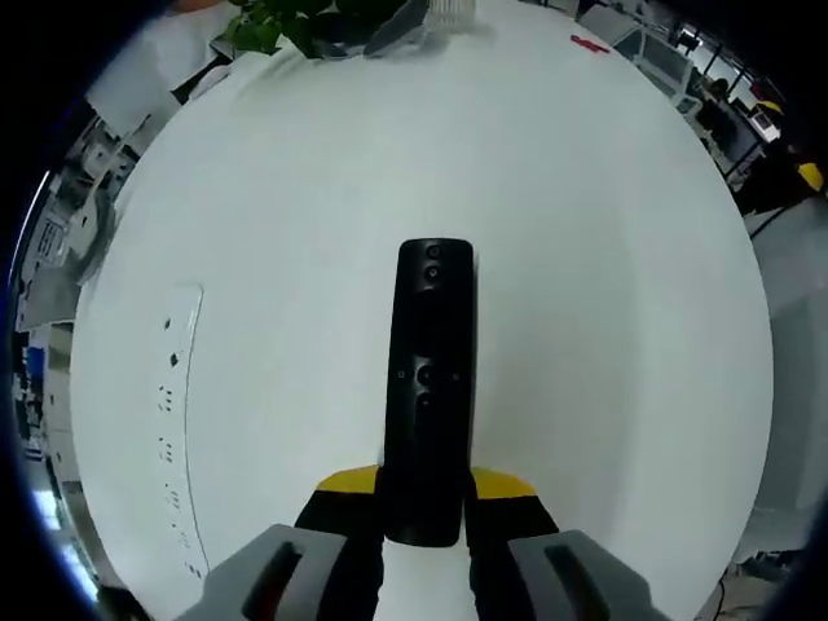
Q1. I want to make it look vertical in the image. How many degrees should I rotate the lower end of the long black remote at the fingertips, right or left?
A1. Turn it right by 3 deg

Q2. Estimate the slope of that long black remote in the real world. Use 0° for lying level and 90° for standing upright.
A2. 2 deg

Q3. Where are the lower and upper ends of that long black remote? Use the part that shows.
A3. <421, 546> and <435, 238>

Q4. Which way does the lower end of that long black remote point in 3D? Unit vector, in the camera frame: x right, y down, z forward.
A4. [-0.06, 0.95, -0.30]

